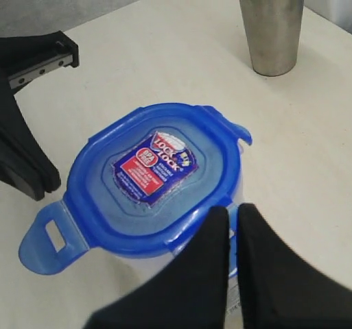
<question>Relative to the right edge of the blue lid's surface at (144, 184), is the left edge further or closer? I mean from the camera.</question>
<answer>further</answer>
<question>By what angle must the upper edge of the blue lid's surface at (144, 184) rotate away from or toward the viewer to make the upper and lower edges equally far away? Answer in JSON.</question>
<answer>{"turn": "toward", "degrees": 31}</answer>
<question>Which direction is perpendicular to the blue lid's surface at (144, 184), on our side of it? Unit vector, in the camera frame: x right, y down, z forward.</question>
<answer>x=-0.32, y=-0.51, z=-0.80</answer>
